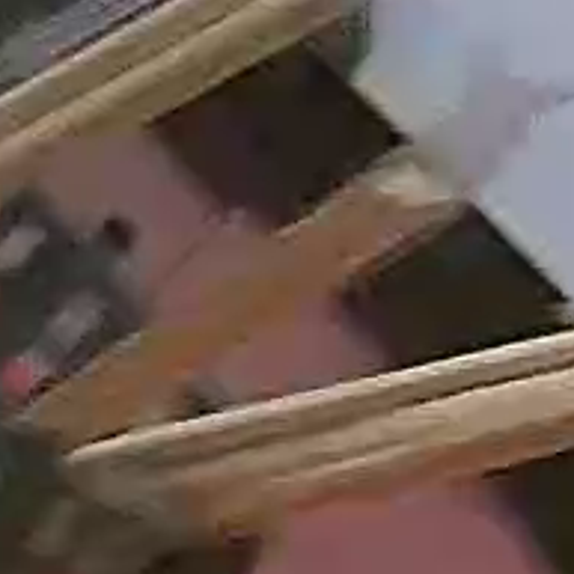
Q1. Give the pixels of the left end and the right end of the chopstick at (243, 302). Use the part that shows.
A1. (35, 438) and (448, 165)

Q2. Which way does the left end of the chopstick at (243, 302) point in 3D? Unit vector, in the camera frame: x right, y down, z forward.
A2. (-0.74, 0.47, 0.48)

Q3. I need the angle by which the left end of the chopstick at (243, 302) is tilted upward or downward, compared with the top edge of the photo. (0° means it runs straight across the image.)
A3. Down by 33°.

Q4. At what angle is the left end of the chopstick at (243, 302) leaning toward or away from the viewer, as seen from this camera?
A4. Away by 31°.

